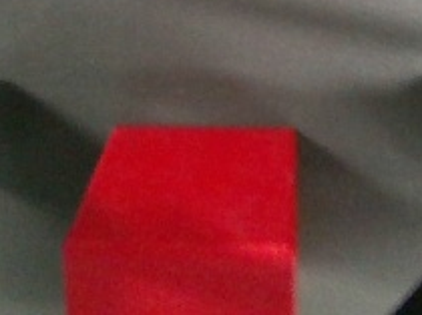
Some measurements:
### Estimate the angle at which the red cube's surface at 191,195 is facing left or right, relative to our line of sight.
Left by 1°

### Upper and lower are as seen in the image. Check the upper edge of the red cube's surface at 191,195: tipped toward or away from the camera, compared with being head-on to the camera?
Away from the camera

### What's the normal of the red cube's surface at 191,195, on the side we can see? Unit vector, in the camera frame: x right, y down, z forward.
x=0.00, y=-0.83, z=-0.56

